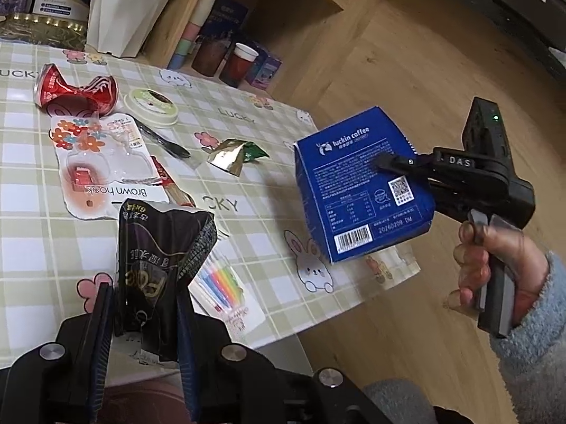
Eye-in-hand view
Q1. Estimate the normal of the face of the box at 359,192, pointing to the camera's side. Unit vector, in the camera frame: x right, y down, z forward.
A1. [-0.32, -0.36, -0.88]

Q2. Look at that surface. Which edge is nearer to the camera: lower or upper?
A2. the lower edge

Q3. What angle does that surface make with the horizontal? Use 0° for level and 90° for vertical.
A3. 63°

